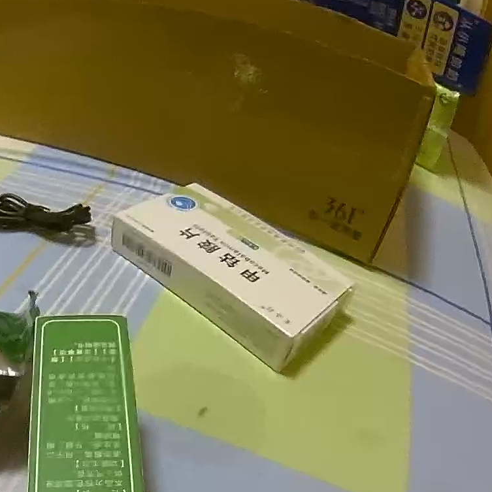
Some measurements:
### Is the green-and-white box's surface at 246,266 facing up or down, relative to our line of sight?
up

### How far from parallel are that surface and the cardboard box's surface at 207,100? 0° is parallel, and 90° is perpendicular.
87 degrees

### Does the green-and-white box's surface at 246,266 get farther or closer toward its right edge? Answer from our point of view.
farther

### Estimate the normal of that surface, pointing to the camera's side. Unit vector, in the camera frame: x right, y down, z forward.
(0.23, -0.81, -0.55)

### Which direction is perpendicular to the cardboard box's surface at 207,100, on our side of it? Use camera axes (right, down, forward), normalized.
(-0.32, 0.51, -0.80)

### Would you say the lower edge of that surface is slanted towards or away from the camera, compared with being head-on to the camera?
away

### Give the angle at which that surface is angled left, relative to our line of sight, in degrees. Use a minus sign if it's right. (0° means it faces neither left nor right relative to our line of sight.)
22

